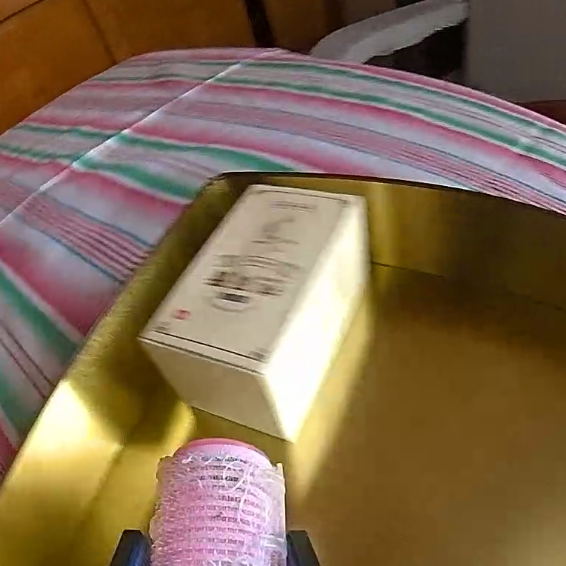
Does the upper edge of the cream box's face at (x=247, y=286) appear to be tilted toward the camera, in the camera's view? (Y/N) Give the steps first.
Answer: Normal (right, down, forward): (-0.18, -0.69, -0.70)
Result: N
